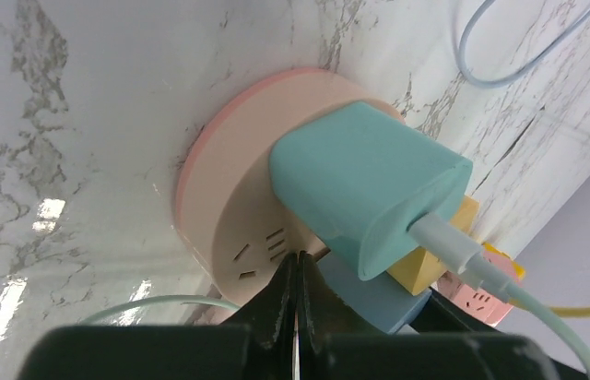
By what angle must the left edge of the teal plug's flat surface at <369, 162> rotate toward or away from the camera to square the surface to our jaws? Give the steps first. Normal (right, down, forward): [-0.15, -0.71, -0.69]
Line between the fingertips: [1.00, -0.01, -0.02]
Result: Turn it 8° toward the camera.
